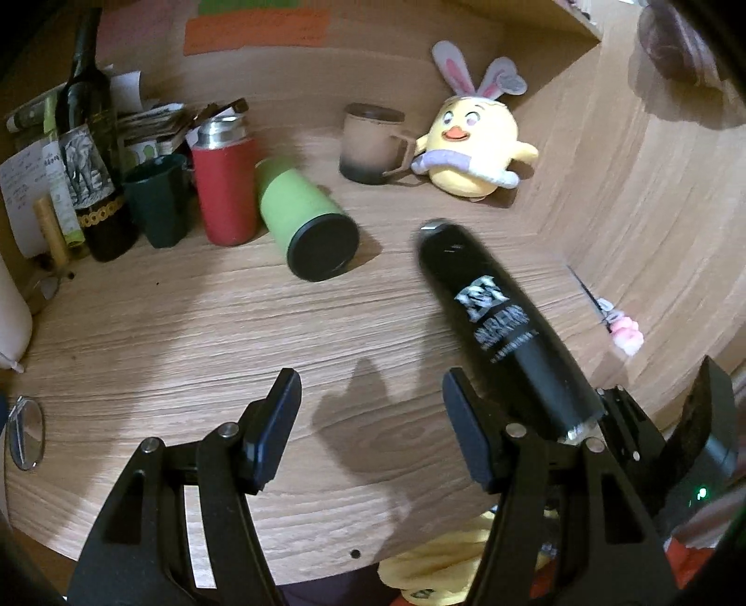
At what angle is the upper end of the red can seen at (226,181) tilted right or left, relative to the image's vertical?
left by 3 deg
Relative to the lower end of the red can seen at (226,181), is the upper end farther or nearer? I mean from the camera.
nearer
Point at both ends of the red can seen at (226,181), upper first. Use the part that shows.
(224,116) and (232,246)
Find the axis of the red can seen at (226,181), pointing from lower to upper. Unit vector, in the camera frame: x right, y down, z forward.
[0.17, -0.71, -0.68]
